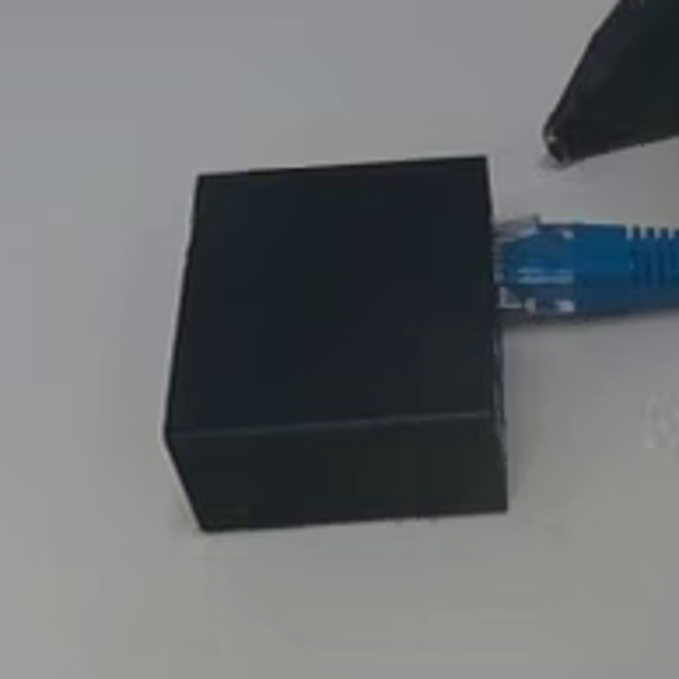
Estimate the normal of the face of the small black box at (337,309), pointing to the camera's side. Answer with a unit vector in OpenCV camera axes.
[-0.19, -0.74, -0.65]
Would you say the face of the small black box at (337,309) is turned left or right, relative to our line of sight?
left
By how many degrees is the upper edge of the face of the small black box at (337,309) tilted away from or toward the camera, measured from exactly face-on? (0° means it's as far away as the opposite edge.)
away by 50 degrees
